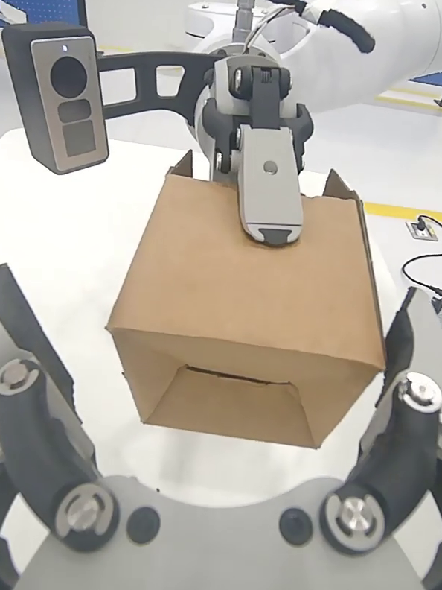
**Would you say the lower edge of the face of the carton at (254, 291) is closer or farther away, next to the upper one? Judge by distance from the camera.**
closer

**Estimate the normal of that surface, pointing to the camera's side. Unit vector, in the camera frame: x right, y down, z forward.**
[0.04, -0.57, -0.82]

